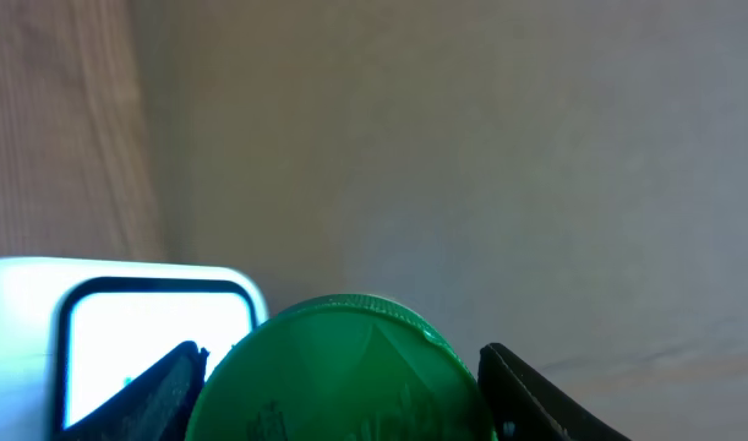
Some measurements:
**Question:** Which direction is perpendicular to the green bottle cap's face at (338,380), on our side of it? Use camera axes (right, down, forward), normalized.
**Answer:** x=0.05, y=-0.03, z=-1.00

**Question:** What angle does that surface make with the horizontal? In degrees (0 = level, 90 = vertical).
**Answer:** 71°

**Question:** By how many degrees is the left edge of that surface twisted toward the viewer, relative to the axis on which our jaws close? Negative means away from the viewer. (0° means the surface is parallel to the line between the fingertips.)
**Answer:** 0

